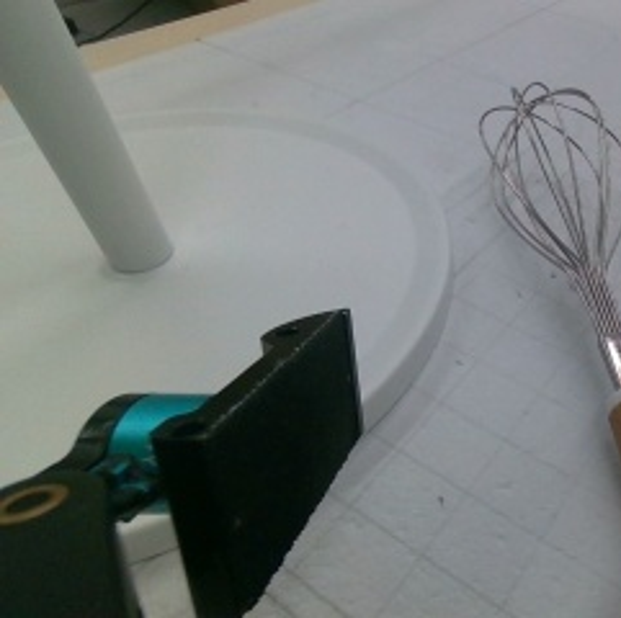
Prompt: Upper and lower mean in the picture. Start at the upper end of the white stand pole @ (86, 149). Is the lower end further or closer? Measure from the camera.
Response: Further

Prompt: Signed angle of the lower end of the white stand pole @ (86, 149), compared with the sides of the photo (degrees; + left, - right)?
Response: -26

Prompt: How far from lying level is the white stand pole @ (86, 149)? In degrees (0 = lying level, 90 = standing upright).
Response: 87 degrees

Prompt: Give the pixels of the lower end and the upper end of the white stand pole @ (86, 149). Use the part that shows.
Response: (143, 270) and (11, 1)

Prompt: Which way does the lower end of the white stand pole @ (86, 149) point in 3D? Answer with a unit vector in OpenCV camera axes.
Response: (0.15, 0.73, 0.67)

